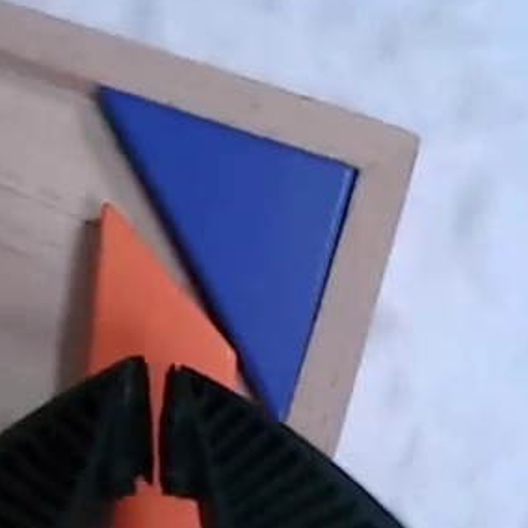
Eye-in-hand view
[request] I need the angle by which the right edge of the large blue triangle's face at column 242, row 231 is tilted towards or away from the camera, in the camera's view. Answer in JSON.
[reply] {"direction": "away", "degrees": 6}
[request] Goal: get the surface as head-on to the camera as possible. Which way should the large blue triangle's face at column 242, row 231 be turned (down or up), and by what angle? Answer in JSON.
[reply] {"turn": "down", "degrees": 14}
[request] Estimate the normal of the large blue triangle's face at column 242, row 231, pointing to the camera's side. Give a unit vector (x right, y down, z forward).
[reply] [0.12, -0.20, -0.97]
